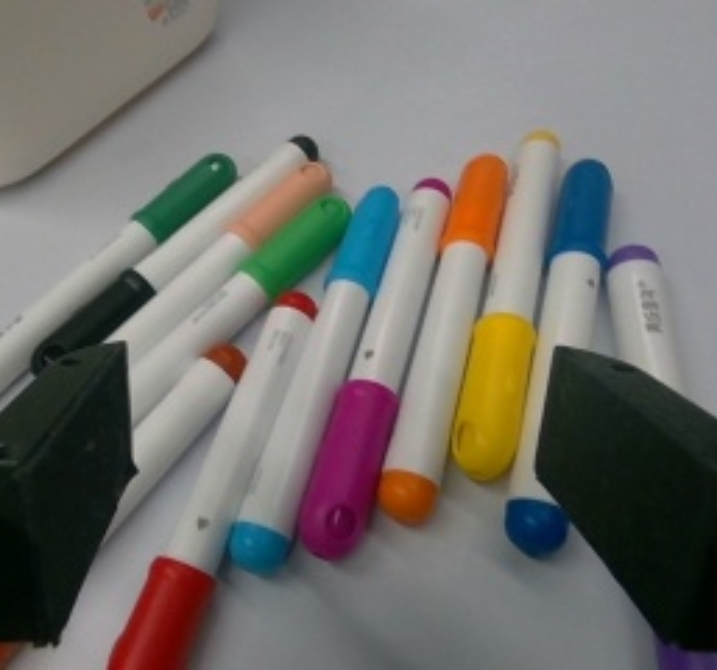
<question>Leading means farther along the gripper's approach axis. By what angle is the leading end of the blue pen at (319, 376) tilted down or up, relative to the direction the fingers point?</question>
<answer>40 degrees up</answer>
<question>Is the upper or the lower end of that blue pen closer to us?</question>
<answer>The lower end</answer>
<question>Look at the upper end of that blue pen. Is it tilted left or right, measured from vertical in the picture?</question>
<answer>Right</answer>
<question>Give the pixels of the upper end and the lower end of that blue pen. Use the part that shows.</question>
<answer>(386, 187) and (249, 570)</answer>
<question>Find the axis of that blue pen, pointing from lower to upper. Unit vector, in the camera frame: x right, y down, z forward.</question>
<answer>(0.27, -0.80, 0.54)</answer>
